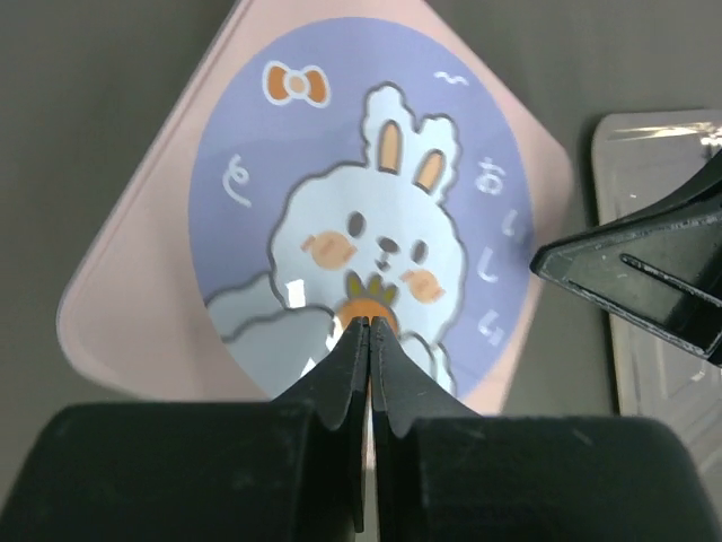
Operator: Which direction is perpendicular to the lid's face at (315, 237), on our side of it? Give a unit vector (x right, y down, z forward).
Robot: (0.51, 0.05, -0.86)
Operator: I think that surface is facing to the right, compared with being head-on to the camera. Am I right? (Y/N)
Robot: Y
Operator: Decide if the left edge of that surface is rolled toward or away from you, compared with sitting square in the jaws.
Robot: Toward me
